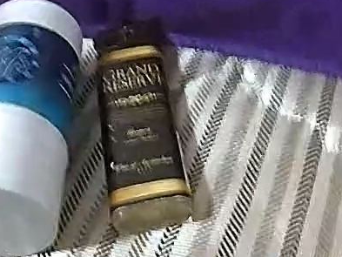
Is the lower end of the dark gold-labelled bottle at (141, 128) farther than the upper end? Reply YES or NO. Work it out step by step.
Ends: lower (157, 228); upper (126, 27)
Axis, upper to lower (right, down, forward): x=0.15, y=0.74, z=-0.65
Result: NO
